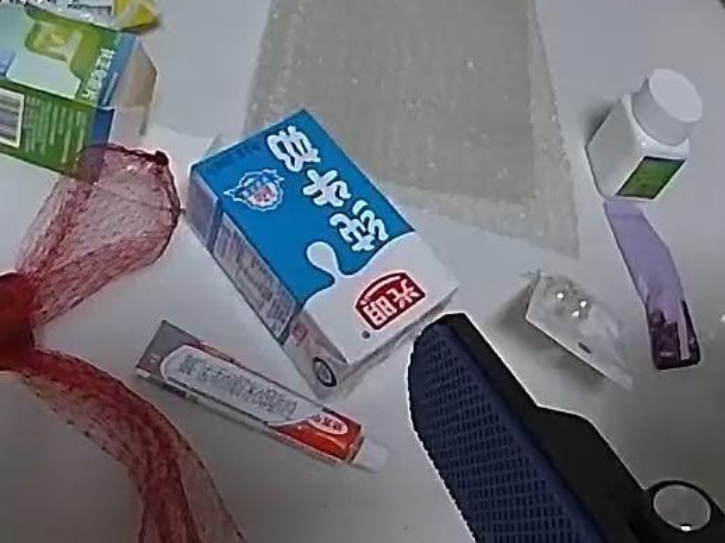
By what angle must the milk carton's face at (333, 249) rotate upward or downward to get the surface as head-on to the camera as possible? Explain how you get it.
Normal (right, down, forward): (0.29, -0.49, -0.82)
Result: Turn it downward by 32 degrees.

